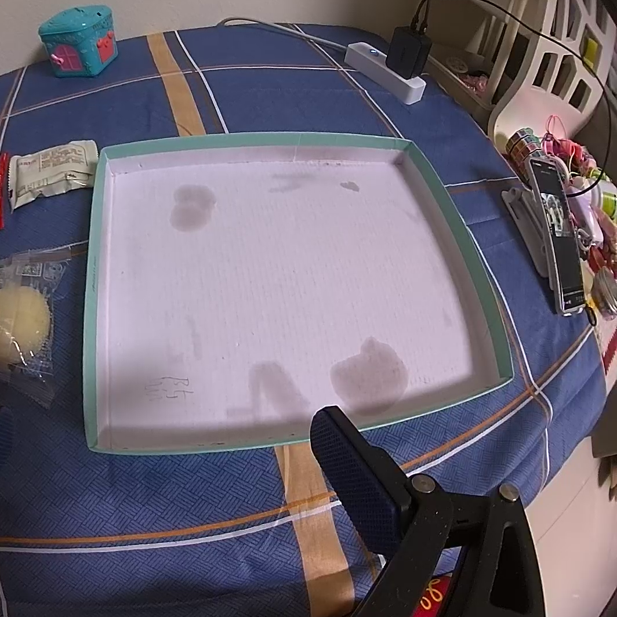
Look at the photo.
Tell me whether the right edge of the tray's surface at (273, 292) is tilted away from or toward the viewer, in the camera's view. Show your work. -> Normal (right, down, forward): [0.25, -0.40, -0.88]
Result: Away.
